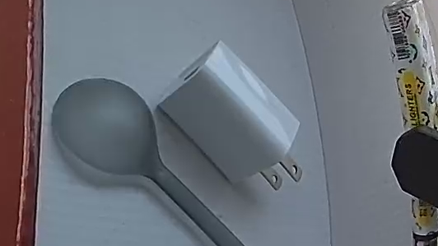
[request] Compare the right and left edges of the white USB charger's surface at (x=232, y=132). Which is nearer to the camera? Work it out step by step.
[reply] Normal (right, down, forward): (-0.30, 0.60, -0.74)
Result: Right.
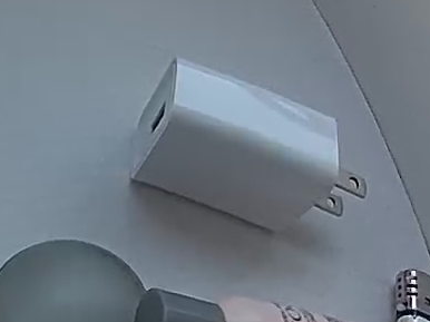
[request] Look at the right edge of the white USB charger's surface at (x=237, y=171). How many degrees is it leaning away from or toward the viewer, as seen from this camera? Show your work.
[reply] Normal (right, down, forward): (-0.08, 0.77, -0.63)
Result: 6° toward.
